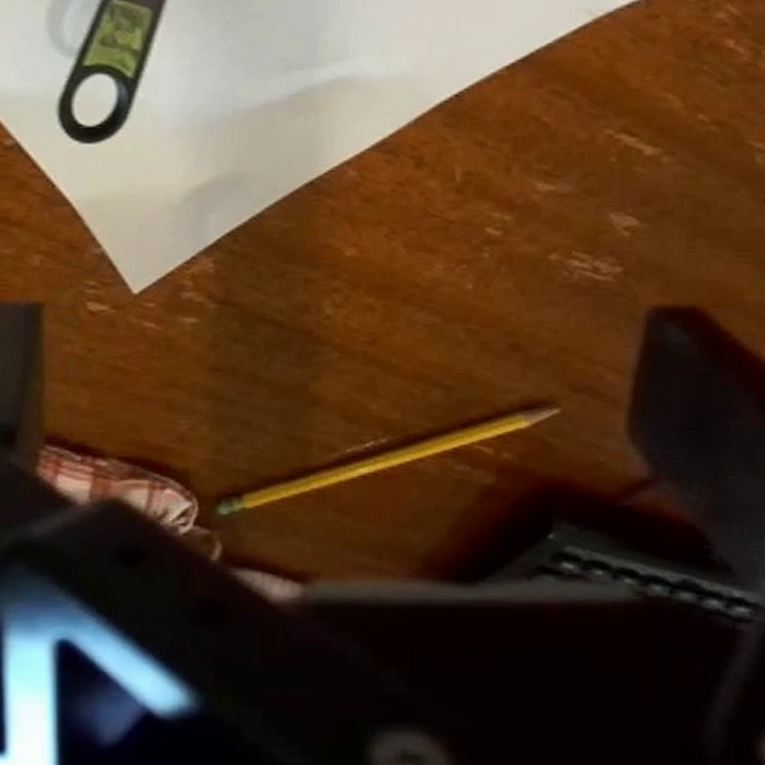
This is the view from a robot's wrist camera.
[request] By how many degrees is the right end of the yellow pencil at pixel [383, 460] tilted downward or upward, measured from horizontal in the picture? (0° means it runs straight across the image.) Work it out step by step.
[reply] Ends: right [558, 409]; left [217, 509]
Result: 16 degrees up
